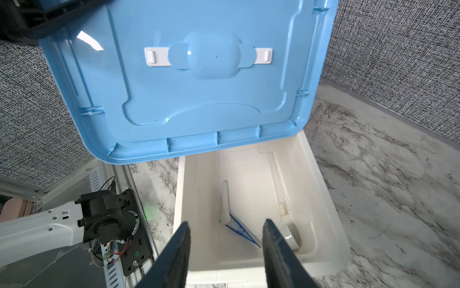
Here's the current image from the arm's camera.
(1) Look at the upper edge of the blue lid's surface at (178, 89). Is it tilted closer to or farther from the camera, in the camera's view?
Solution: Closer
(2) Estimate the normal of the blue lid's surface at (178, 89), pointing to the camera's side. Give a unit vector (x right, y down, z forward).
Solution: x=0.25, y=0.51, z=-0.82
